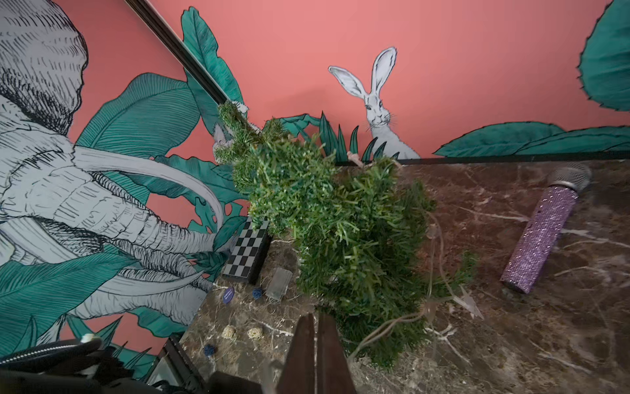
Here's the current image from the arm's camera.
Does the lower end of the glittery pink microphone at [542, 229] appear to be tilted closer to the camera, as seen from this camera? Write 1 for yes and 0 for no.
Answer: 1
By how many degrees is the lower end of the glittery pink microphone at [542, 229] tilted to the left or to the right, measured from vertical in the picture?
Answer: To the left by 26°
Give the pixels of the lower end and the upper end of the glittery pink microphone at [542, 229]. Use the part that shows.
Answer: [513, 290] and [575, 162]
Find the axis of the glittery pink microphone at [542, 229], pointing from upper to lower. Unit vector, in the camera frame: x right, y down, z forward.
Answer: (-0.58, 0.79, -0.18)
